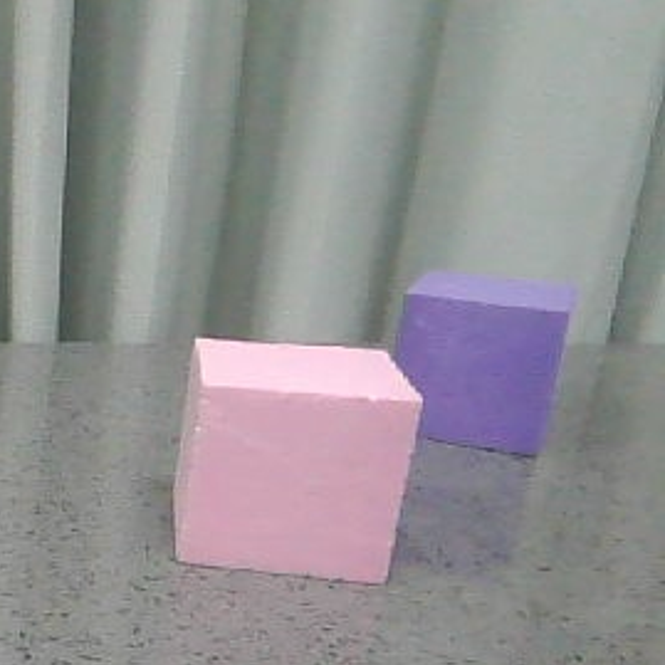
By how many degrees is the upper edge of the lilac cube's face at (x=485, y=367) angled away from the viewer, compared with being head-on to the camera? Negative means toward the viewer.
-12
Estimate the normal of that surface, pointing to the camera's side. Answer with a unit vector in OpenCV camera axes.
(-0.21, 0.19, -0.96)
